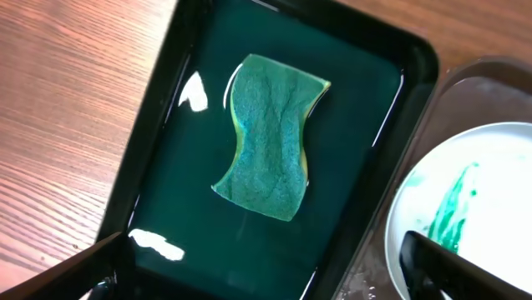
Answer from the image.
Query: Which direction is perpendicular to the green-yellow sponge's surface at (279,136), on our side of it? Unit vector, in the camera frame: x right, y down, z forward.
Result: (0.01, 0.13, -0.99)
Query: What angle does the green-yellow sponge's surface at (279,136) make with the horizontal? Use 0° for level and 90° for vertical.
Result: 2 deg
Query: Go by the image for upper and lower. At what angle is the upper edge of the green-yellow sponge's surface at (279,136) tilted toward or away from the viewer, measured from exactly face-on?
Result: 4 deg toward
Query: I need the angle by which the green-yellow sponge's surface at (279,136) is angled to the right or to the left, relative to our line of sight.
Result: 4 deg right
